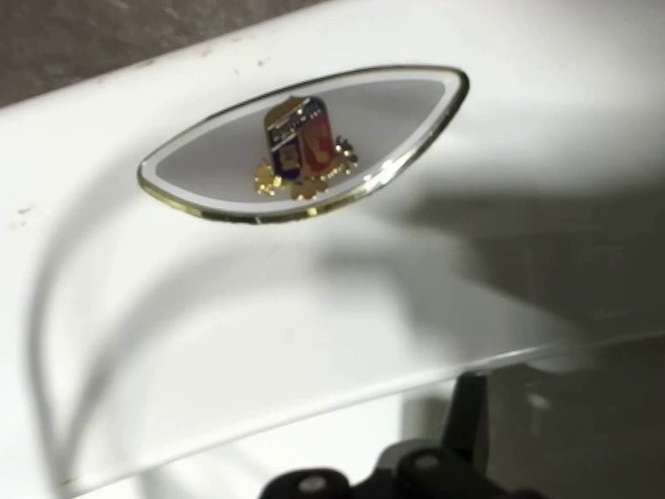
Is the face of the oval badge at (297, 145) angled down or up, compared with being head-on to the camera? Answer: Up.
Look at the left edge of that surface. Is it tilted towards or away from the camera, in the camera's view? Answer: Away.
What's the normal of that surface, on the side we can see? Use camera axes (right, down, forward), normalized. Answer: [-0.40, -0.20, -0.90]
